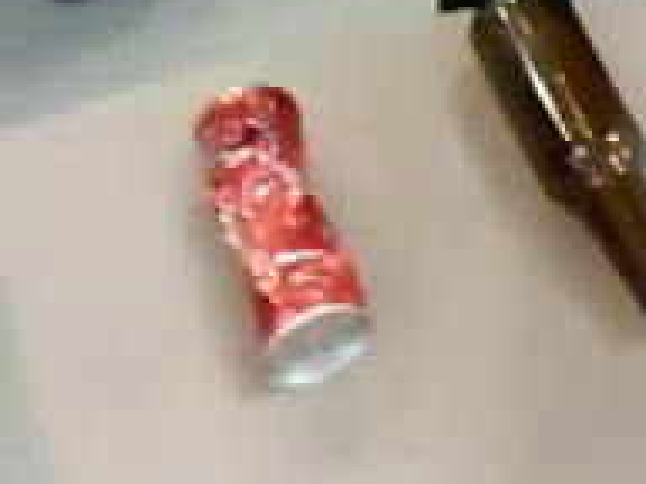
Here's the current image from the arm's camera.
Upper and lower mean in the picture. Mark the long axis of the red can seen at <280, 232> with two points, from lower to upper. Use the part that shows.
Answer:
<335, 371> and <230, 90>
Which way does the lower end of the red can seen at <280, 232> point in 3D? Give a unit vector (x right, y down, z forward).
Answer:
x=0.36, y=0.80, z=-0.47
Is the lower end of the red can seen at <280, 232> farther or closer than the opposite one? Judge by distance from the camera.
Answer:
closer
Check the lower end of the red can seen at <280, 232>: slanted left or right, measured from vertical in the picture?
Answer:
right
